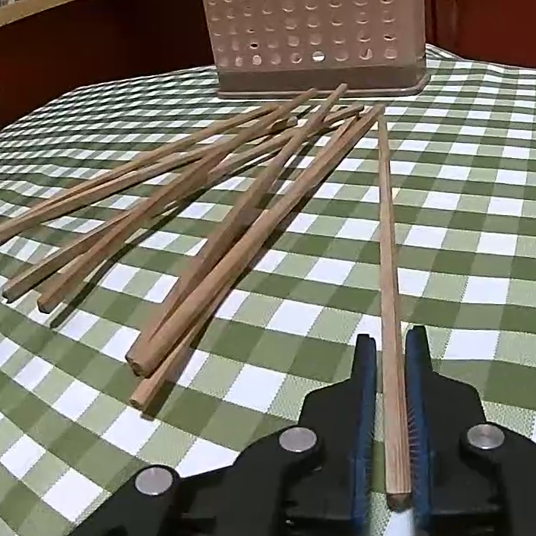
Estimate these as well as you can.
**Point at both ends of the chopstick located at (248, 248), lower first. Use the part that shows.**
(127, 400) and (378, 103)

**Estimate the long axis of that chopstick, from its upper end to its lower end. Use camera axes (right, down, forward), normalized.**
[-0.47, 0.61, -0.64]

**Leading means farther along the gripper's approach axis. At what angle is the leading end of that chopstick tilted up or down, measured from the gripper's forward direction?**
21 degrees up

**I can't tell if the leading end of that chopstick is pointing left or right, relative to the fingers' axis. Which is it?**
right

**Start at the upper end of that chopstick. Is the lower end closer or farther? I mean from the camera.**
closer

